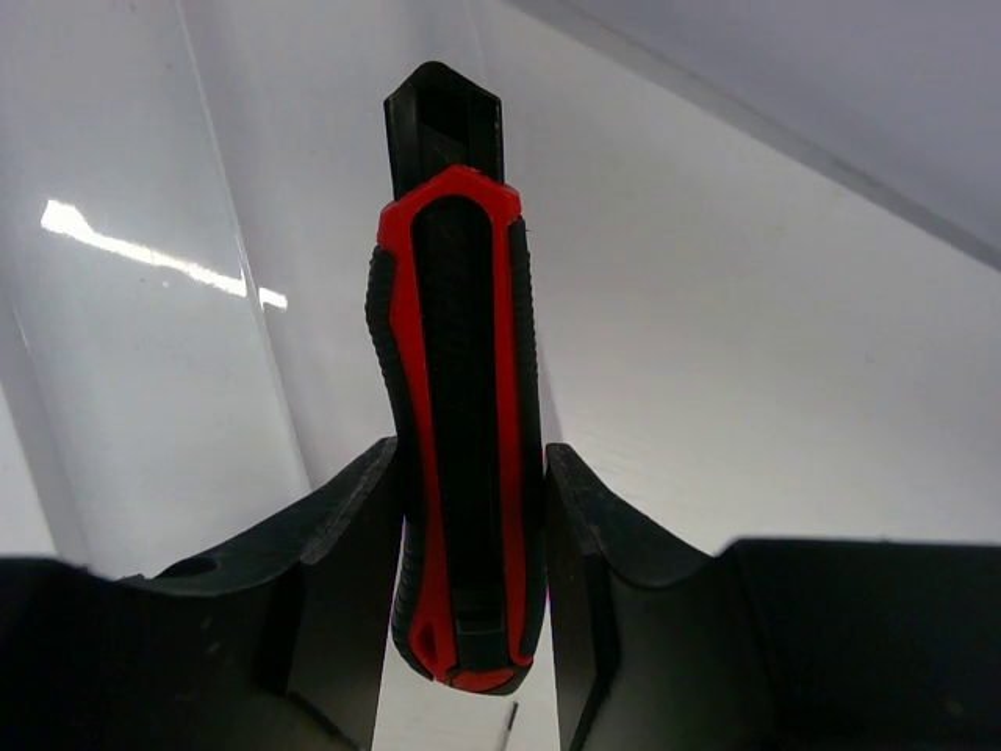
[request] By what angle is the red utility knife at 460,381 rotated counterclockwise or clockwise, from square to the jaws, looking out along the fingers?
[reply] 5° counterclockwise
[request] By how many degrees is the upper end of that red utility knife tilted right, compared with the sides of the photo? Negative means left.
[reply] -4
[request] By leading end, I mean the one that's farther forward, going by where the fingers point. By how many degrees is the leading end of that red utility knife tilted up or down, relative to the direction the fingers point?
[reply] 48° up
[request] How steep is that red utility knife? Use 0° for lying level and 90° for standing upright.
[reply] 6°
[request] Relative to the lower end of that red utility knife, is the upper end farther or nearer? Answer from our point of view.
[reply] Nearer
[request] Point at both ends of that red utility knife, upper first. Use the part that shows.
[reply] 437,62 and 483,696
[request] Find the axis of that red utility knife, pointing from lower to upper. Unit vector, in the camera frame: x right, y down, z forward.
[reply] (-0.06, -0.99, -0.14)
